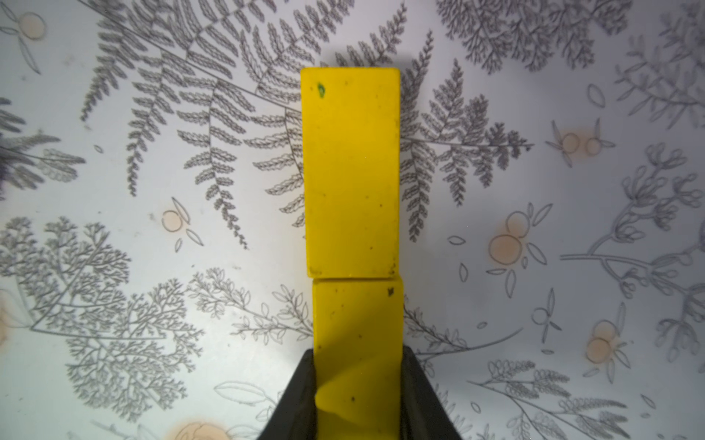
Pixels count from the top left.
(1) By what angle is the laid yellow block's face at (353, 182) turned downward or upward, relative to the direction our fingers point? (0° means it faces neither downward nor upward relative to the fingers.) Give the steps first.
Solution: Normal (right, down, forward): x=-0.01, y=0.09, z=-1.00
Fingers: x=0.02, y=-0.44, z=0.90
Result: up by 21°
